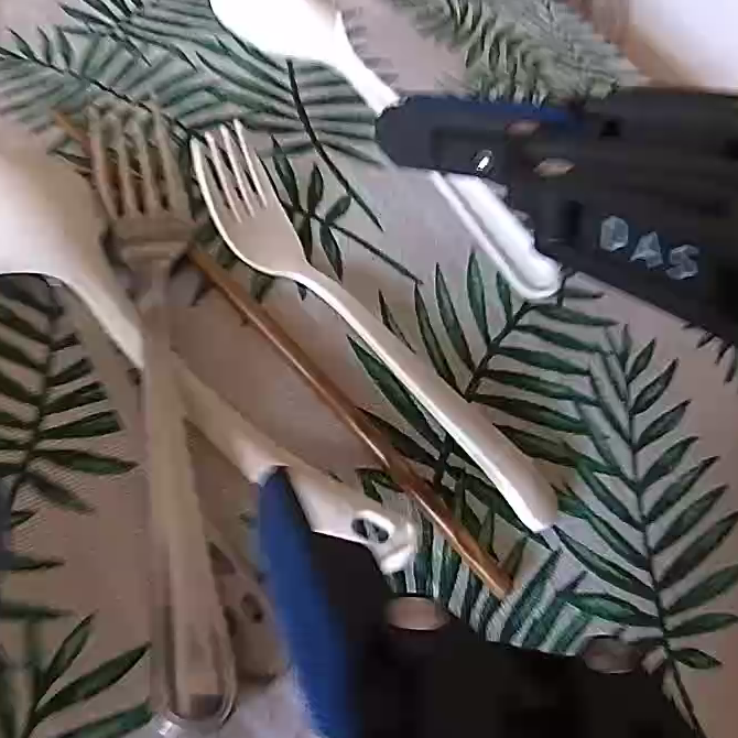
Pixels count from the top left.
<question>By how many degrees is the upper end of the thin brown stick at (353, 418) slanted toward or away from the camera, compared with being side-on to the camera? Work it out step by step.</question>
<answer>Ends: upper (190, 246); lower (509, 594)
Axis, lower to upper (right, down, forward): (-0.69, -0.71, 0.16)
Result: away by 8 deg</answer>
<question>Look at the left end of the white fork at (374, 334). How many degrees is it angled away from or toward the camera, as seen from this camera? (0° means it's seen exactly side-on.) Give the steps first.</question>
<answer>Ends: left (179, 156); right (556, 522)
Axis, right to left (right, down, forward): (-0.70, -0.69, 0.19)
Result: away by 15 deg</answer>
